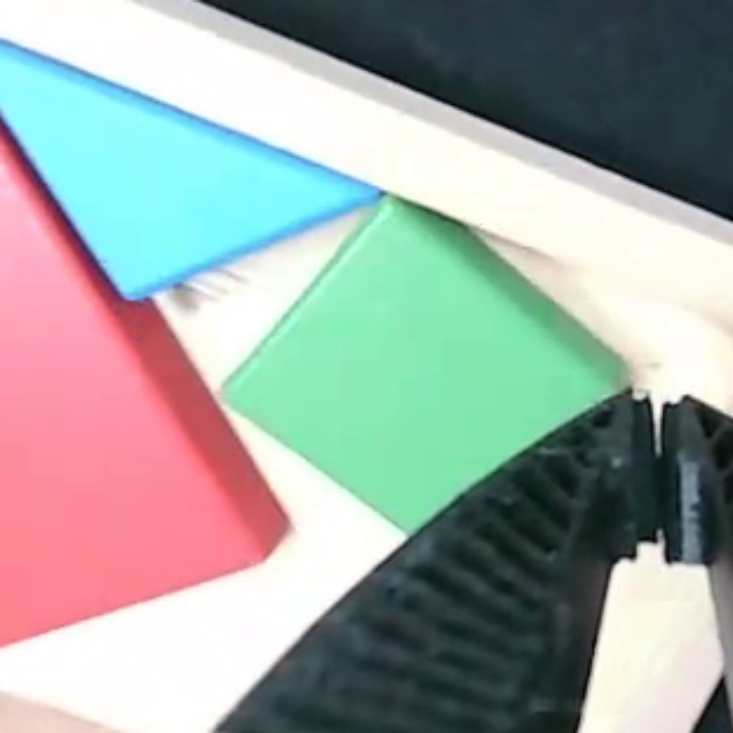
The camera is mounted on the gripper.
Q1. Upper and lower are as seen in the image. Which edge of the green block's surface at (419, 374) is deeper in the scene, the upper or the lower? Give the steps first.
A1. Normal (right, down, forward): [-0.30, 0.42, -0.86]
Result: the lower edge

